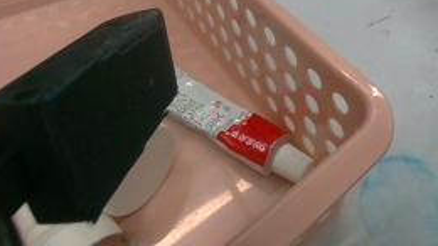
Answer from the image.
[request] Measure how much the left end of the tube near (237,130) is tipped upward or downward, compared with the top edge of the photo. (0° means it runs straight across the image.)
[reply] up by 32°
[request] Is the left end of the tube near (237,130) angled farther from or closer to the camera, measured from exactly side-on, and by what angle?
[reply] farther by 28°
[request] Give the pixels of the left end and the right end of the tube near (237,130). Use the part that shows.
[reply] (163,84) and (307,175)
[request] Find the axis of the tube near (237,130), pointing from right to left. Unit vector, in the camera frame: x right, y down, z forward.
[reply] x=-0.72, y=-0.48, z=0.49
